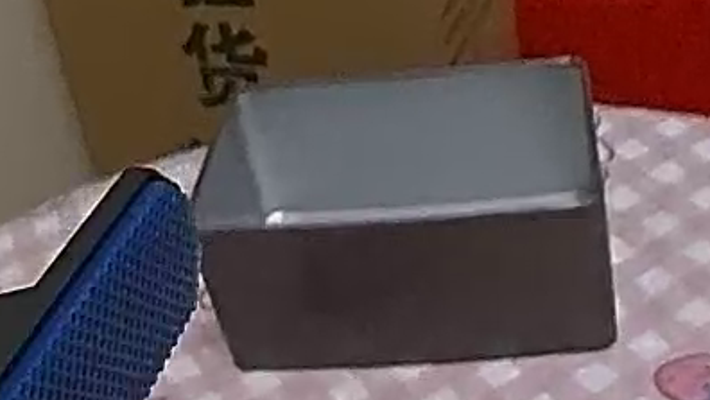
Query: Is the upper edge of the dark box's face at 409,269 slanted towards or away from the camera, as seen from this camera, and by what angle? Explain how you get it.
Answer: Normal (right, down, forward): [-0.11, 0.60, -0.79]
Result: 41 deg towards the camera.
